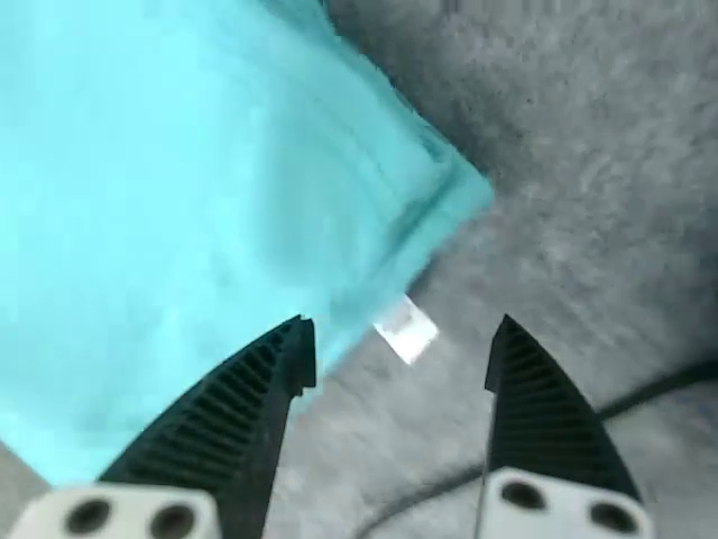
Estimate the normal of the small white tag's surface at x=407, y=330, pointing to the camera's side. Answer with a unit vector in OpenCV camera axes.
x=-0.20, y=0.36, z=-0.91

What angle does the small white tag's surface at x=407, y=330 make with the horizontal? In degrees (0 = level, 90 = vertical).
3°.

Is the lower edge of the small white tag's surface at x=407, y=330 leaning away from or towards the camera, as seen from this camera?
Away from the camera.

